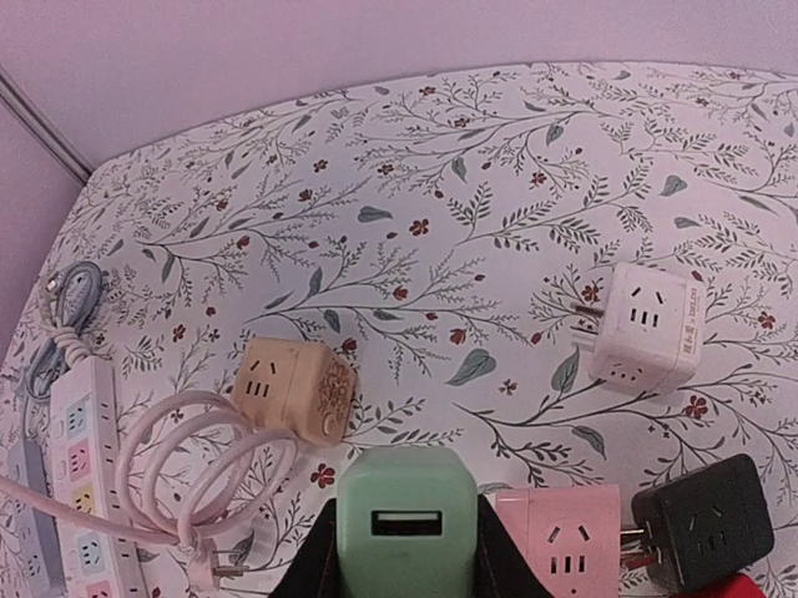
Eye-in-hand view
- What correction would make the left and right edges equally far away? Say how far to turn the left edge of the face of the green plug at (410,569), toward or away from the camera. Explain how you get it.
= Normal (right, down, forward): x=0.02, y=-0.26, z=-0.96
Result: Turn it 3° away from the camera
